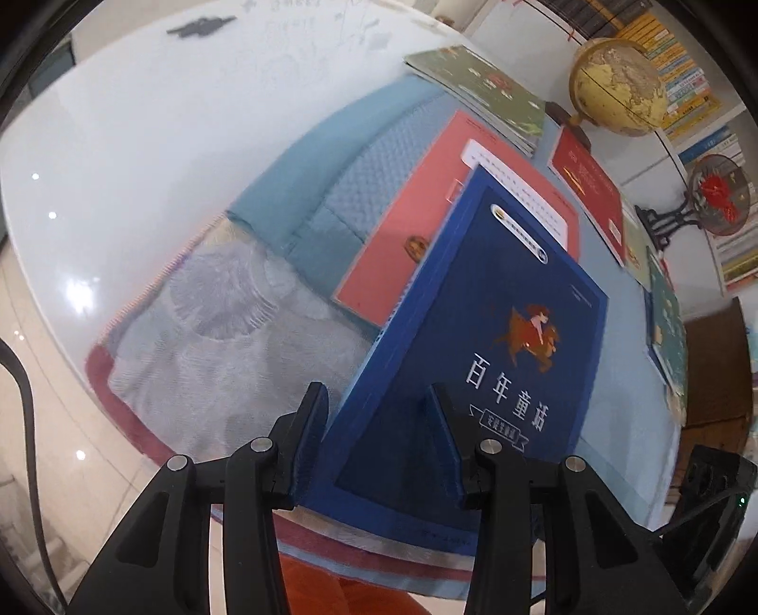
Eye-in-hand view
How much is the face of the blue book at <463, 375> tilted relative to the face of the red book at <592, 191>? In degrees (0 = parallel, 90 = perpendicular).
1°
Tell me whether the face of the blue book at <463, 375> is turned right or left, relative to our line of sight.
right
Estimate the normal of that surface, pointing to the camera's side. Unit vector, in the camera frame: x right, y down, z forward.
x=0.32, y=-0.26, z=-0.91
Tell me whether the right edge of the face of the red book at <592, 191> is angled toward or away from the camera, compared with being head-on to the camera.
away
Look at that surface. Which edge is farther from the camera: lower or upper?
upper
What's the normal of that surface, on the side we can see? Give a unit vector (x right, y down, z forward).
x=0.34, y=-0.26, z=-0.90
